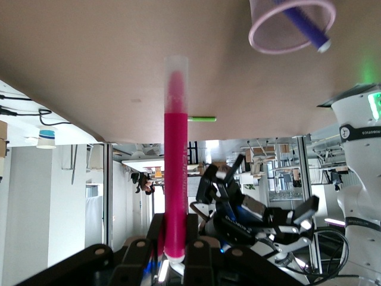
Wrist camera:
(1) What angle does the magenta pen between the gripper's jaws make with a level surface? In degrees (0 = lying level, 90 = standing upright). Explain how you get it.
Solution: Ends: lower (175, 263); upper (176, 55)
Axis, upper to lower (right, down, forward): (0.00, 1.00, 0.01)
Up: (0.05, 0.98, -0.18)
Result: 79°
